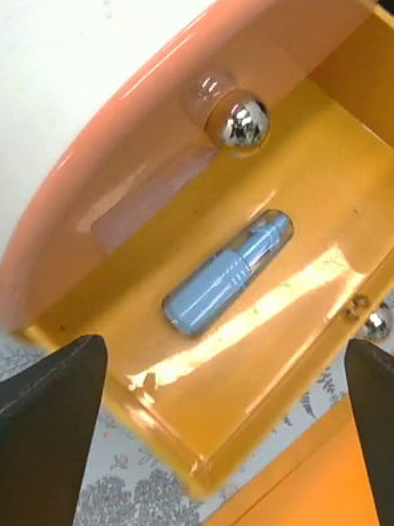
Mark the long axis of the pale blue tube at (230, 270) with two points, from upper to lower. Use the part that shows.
(285, 214) and (176, 326)
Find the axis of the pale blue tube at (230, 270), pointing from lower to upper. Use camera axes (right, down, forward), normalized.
(0.69, -0.69, 0.24)
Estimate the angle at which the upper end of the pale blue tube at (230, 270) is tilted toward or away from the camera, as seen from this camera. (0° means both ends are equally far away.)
away from the camera by 16°
